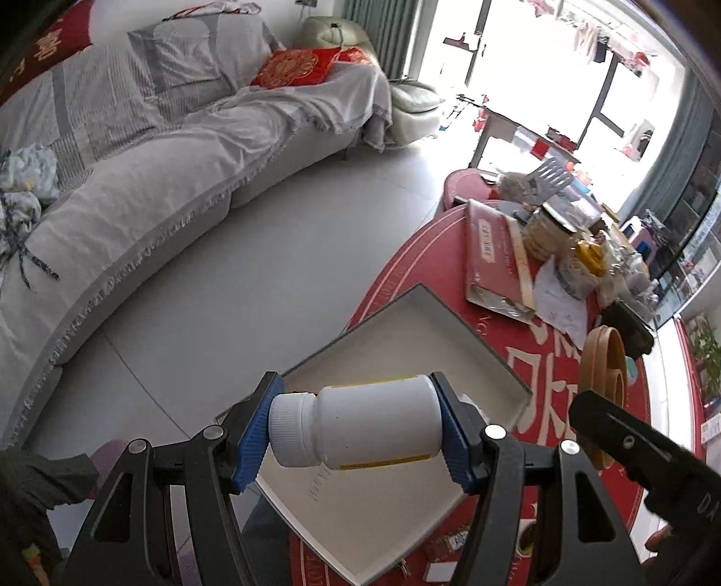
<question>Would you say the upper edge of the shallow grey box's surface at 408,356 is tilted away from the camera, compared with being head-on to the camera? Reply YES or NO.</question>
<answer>YES</answer>
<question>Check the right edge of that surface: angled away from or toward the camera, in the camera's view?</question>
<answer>Away from the camera</answer>
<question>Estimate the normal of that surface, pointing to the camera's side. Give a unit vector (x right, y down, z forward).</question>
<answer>x=0.16, y=-0.60, z=-0.78</answer>
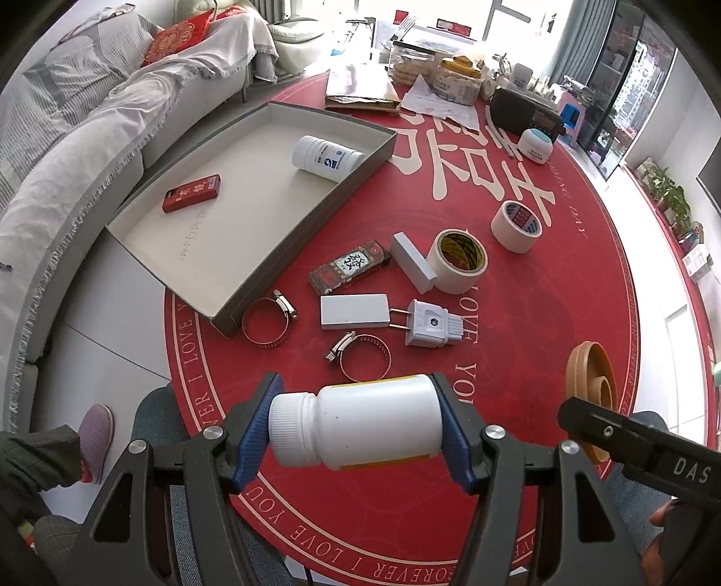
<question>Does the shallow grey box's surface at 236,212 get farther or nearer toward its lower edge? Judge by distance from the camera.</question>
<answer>Nearer</answer>
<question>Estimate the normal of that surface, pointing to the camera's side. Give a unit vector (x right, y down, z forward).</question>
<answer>x=0.09, y=-0.48, z=-0.87</answer>
